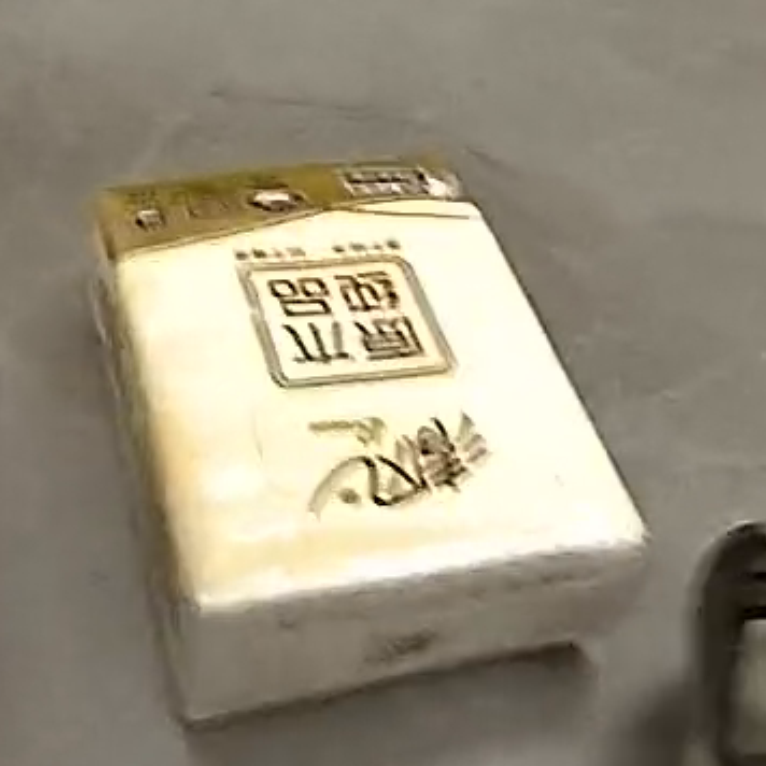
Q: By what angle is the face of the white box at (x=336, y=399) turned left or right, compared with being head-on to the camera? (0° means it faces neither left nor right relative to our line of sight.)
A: 9 degrees right.
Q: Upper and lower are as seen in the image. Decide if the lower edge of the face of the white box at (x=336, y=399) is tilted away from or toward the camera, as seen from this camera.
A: Toward.
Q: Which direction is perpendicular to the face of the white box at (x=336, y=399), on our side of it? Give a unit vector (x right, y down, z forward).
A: x=0.14, y=-0.69, z=-0.71
